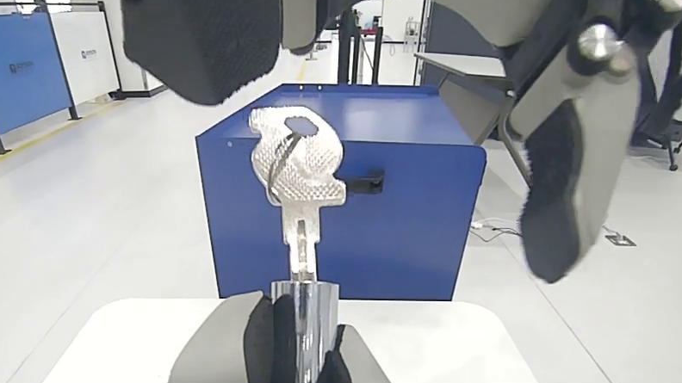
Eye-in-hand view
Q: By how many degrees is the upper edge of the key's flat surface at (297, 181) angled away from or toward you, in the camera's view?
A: 18° away
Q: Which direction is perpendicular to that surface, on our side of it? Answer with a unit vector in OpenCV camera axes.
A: (0.05, -0.28, -0.96)
